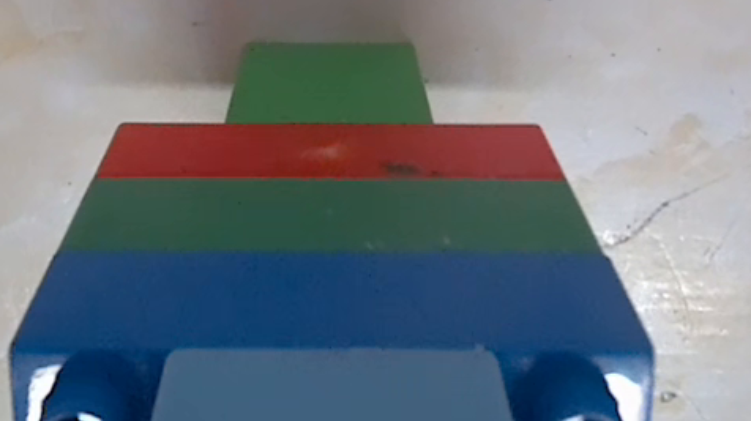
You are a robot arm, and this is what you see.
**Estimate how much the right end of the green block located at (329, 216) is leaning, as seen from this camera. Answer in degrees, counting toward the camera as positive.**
3

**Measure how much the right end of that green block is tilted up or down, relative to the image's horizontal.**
1° down

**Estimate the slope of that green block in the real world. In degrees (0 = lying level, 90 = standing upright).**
3°

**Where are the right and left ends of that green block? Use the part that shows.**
(596, 218) and (65, 213)

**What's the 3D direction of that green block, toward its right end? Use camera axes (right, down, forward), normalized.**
x=1.00, y=0.00, z=0.00

